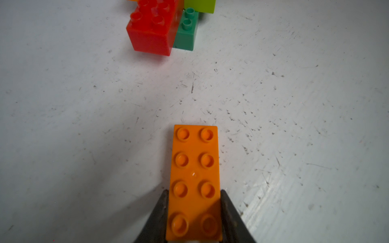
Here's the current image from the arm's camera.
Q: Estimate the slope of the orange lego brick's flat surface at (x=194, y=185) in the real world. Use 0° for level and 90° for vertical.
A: 0 degrees
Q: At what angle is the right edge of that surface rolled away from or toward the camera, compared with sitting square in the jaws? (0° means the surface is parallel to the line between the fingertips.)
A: 3 degrees away
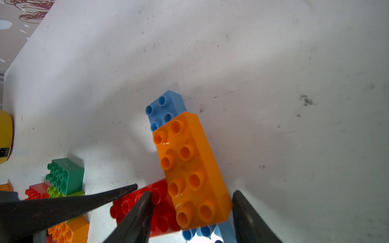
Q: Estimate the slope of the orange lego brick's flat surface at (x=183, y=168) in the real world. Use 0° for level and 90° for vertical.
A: 6 degrees
